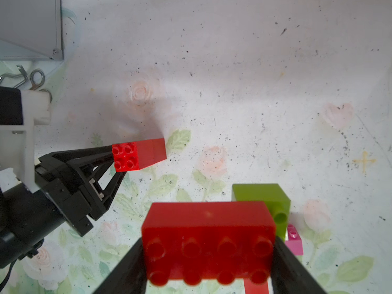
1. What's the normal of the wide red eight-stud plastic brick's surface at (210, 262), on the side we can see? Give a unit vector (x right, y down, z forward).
(-0.06, 0.16, -0.99)
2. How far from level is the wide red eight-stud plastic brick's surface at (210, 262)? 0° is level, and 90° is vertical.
12°
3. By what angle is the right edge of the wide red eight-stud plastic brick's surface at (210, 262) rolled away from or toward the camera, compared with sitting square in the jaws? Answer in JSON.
{"direction": "away", "degrees": 1}
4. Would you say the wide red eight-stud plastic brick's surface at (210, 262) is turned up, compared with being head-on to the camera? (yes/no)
no
